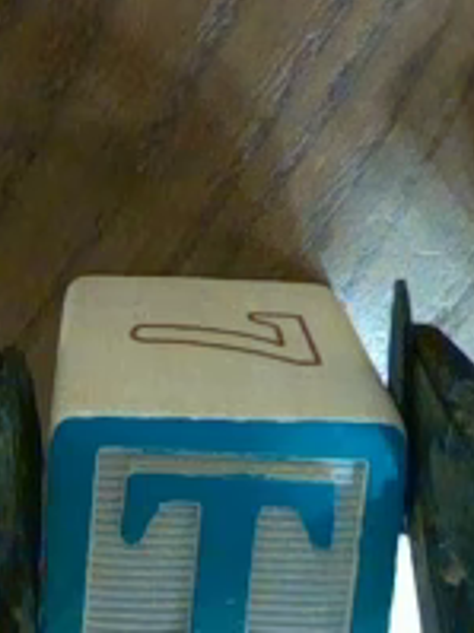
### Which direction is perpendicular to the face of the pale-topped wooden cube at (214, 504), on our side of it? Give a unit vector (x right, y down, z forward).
[0.13, 0.40, -0.91]

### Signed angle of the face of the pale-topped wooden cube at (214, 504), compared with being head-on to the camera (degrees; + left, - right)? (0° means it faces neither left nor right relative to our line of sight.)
-7

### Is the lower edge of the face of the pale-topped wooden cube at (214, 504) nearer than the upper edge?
No.

